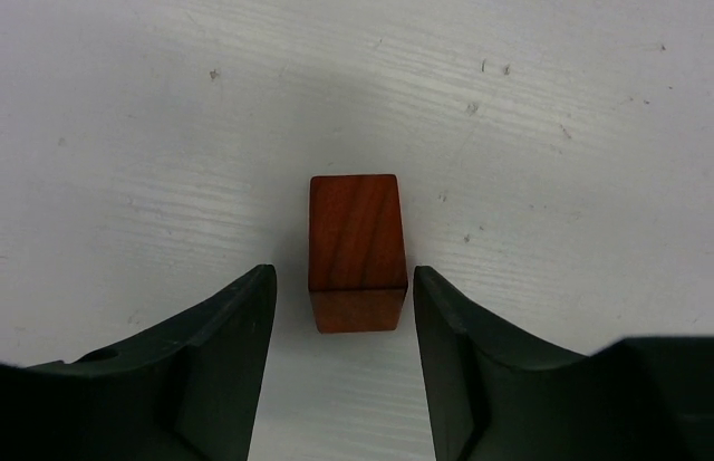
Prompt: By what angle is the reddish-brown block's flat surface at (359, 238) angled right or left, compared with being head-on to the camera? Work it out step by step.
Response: Normal (right, down, forward): x=0.05, y=-0.20, z=-0.98
Result: 3 degrees right

